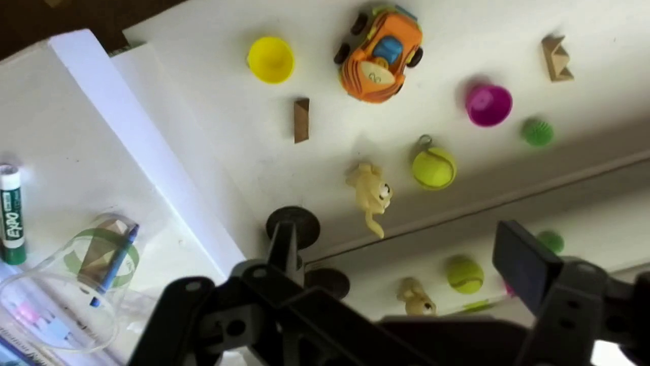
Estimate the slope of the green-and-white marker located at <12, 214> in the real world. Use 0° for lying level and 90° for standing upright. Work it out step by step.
Ends: lower <14, 265>; upper <10, 163>
Axis, upper to lower (right, down, forward): [-0.36, 0.82, 0.45]
Up: [0.00, 0.53, -0.85]
Result: 3 degrees

